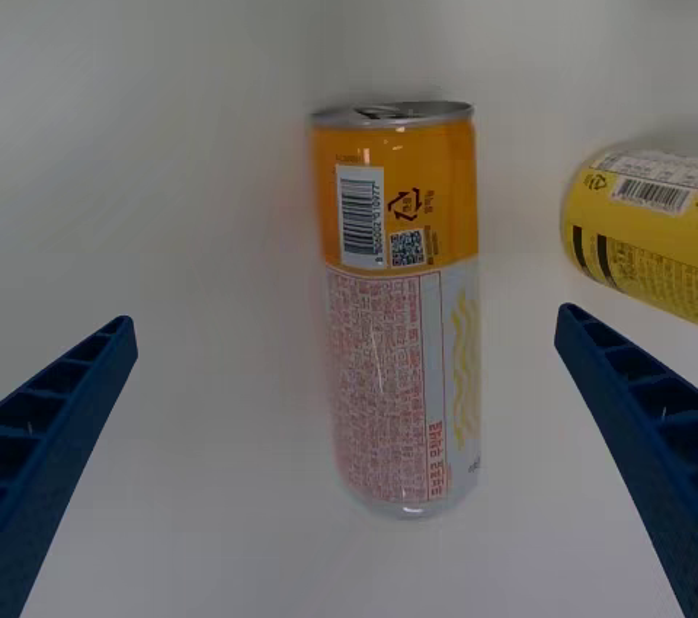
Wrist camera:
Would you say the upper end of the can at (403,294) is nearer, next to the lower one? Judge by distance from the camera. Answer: Yes.
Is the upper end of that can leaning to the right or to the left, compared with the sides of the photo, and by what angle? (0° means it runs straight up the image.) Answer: 0°.
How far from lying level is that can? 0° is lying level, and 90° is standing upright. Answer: 1°.
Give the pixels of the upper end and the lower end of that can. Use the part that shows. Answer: (403,102) and (402,515)
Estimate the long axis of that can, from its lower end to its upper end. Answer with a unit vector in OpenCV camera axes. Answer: [-0.02, -0.90, -0.43]
